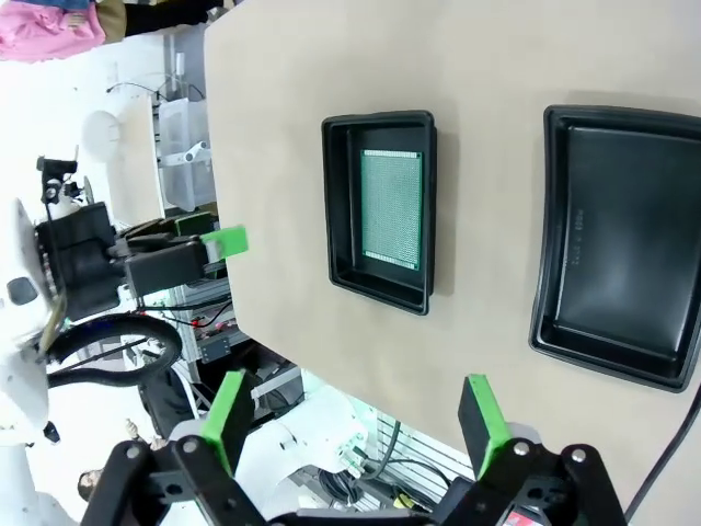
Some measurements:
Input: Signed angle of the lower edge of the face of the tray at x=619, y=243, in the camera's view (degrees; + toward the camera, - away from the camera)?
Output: -11
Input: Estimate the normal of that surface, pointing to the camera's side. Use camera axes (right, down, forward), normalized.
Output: x=-0.70, y=0.24, z=-0.68
